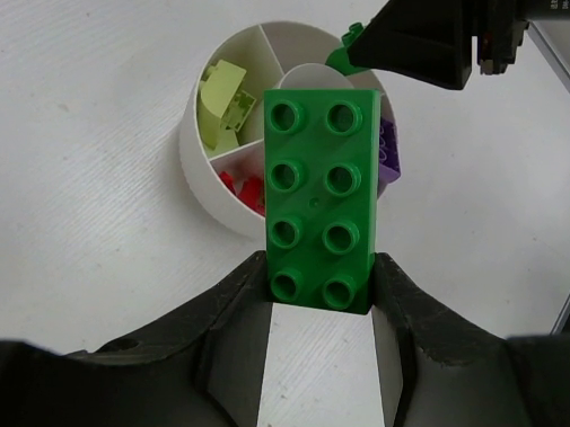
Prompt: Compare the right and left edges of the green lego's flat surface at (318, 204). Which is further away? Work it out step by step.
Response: Normal (right, down, forward): (-0.30, 0.16, -0.94)
Result: The left edge

